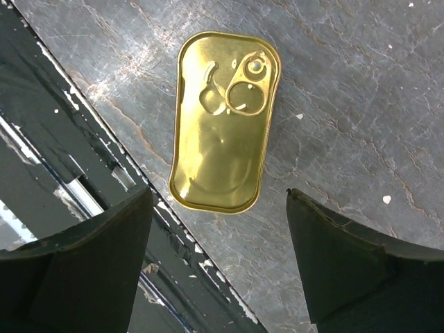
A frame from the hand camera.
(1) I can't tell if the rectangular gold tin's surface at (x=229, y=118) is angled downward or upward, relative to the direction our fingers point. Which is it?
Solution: Upward.
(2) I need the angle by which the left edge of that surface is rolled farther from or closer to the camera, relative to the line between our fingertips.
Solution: Farther from the camera by 3°.
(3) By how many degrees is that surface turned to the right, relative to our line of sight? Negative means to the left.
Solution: -1
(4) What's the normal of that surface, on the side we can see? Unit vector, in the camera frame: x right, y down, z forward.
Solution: [-0.05, 0.29, -0.95]
